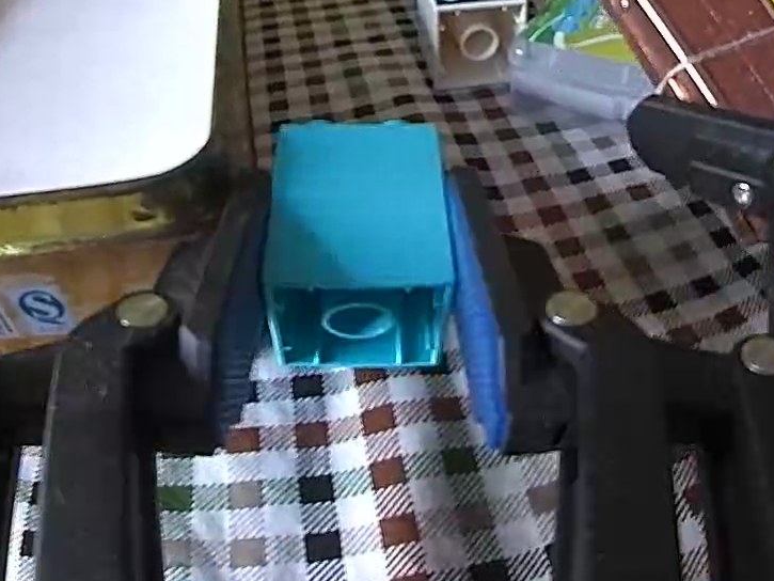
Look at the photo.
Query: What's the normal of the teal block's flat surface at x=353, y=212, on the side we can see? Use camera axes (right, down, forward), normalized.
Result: (0.03, -0.51, -0.86)
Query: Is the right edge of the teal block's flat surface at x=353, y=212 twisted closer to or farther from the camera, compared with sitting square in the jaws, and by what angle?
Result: closer by 1°
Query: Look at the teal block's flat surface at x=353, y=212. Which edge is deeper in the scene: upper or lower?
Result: upper
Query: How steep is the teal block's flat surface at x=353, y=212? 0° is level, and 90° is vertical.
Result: 9°
